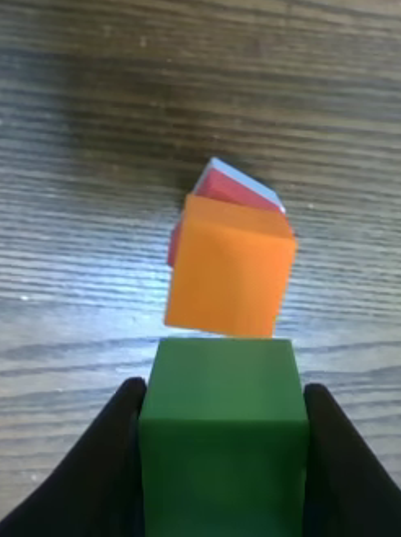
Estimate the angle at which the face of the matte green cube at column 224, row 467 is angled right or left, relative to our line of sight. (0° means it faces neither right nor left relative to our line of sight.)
0°
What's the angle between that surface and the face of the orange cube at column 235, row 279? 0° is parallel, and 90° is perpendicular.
3°
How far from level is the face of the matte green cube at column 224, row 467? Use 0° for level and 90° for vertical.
6°
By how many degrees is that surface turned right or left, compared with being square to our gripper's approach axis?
right by 5°
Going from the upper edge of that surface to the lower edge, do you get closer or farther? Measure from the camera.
farther
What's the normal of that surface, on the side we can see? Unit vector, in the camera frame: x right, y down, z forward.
(-0.04, 0.26, -0.97)
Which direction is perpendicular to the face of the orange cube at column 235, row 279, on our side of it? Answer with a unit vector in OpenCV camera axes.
(-0.02, 0.30, -0.95)
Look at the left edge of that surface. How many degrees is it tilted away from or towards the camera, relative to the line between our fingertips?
towards the camera by 5°
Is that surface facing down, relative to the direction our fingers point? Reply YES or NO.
NO
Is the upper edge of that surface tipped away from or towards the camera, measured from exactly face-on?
towards the camera
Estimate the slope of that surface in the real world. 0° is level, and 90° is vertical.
3°
